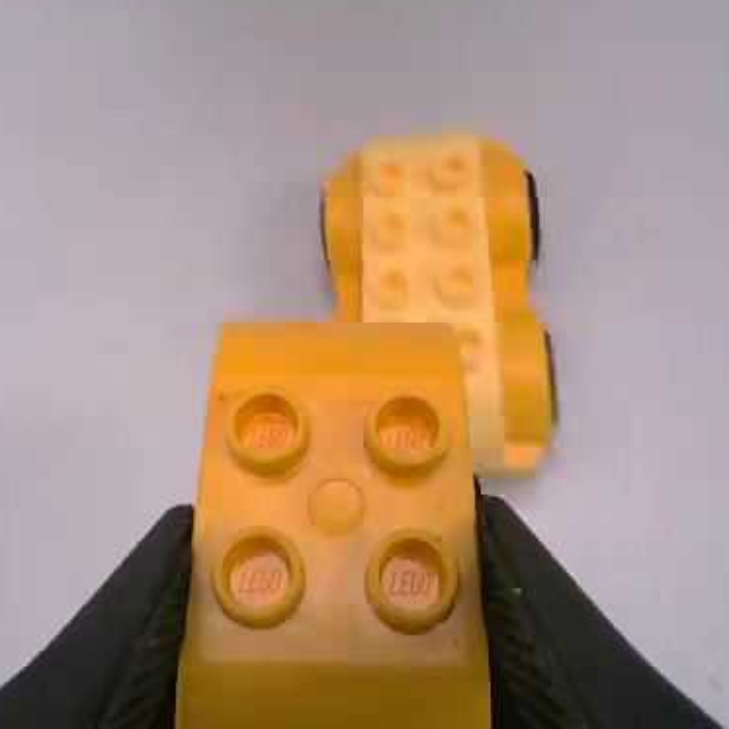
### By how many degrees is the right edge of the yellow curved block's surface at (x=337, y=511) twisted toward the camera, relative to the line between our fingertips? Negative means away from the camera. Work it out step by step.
Normal (right, down, forward): x=0.03, y=-0.40, z=-0.91
Line between the fingertips: x=1.00, y=-0.01, z=0.04
Result: 0

